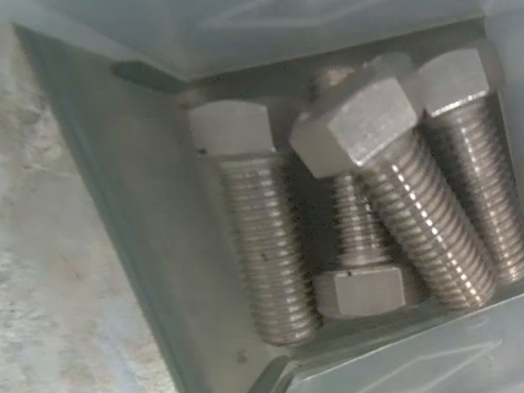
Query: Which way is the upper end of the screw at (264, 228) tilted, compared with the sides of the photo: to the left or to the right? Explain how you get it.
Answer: Ends: upper (233, 99); lower (291, 345)
Result: left
